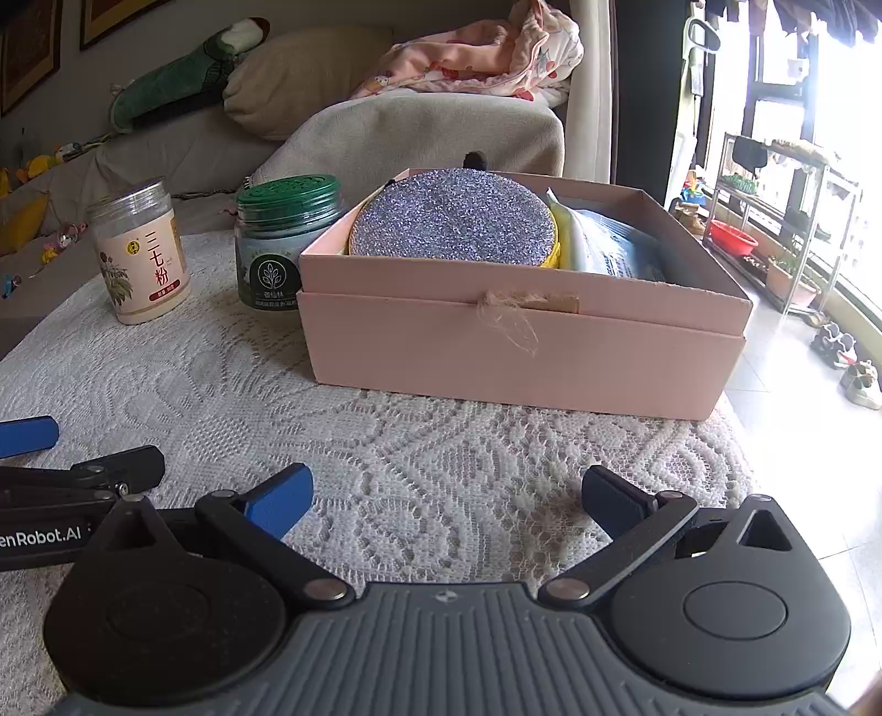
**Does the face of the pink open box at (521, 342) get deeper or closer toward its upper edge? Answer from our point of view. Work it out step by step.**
Normal (right, down, forward): [-0.16, 0.56, -0.81]
Result: closer

